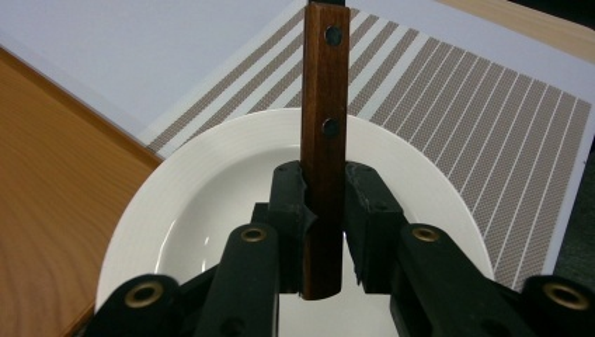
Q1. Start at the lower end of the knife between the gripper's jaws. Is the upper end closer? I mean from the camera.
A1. yes

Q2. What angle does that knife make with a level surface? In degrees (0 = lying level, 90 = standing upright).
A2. 40°

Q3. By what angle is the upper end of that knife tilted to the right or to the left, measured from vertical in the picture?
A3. 0°

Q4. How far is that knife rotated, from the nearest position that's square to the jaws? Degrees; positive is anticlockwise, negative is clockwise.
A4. 1

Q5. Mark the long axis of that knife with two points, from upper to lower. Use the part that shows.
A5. (326,0) and (325,300)

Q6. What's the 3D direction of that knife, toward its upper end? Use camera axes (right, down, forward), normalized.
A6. (-0.01, -0.99, -0.17)

